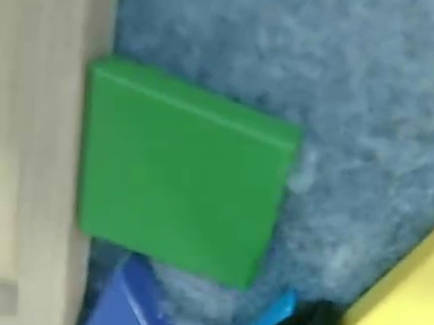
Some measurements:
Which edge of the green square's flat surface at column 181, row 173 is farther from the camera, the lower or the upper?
the lower edge
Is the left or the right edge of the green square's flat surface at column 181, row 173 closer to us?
the right edge
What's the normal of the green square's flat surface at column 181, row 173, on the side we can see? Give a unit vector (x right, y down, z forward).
(-0.36, 0.39, -0.85)
